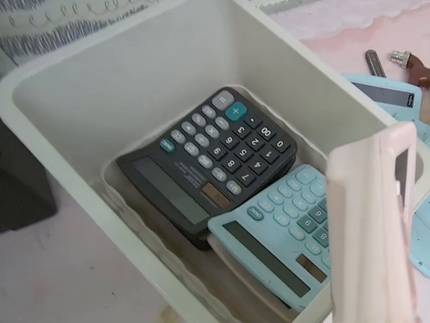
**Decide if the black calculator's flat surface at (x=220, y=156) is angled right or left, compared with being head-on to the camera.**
Left.

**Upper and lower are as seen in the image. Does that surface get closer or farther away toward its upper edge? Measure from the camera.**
Farther away.

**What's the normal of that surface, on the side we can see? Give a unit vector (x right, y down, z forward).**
[-0.30, -0.50, -0.81]

